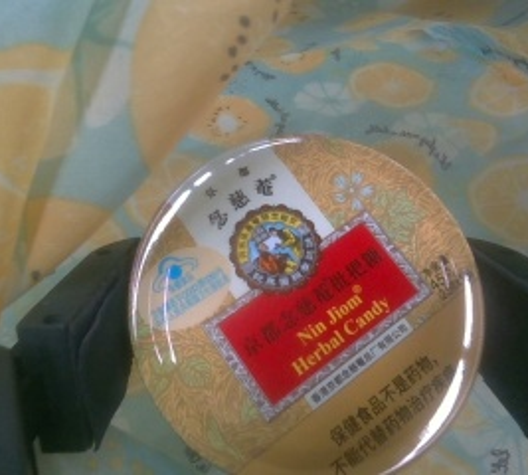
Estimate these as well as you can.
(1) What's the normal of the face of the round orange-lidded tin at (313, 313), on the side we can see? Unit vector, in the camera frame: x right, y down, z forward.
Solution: (0.08, -0.27, -0.96)
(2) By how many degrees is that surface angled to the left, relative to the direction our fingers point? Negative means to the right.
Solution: -4
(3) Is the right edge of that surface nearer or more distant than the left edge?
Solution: More distant.
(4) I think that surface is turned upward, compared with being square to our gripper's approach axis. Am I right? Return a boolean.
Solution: True
